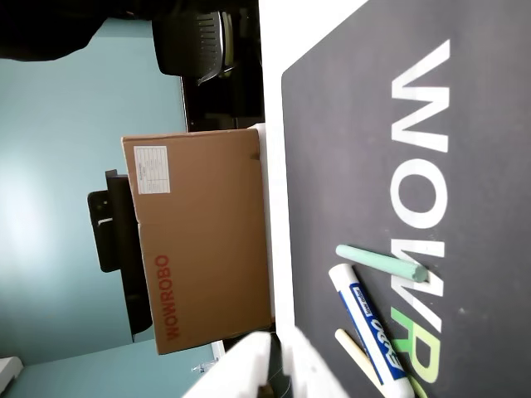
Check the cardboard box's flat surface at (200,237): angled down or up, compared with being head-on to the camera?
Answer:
down
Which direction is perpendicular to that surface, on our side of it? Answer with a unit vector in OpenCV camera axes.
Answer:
(0.26, 0.20, -0.94)
